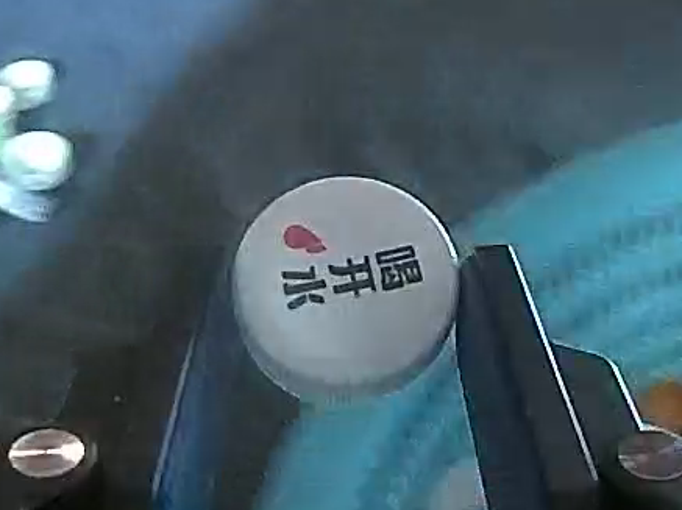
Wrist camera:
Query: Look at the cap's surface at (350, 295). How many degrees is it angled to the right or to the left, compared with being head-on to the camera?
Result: right by 2°
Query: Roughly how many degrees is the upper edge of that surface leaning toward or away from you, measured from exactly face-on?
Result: away by 29°
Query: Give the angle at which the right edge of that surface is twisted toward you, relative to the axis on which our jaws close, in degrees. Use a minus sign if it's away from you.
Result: 0
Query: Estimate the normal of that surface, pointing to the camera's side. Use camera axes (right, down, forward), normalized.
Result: x=0.02, y=-0.52, z=-0.86
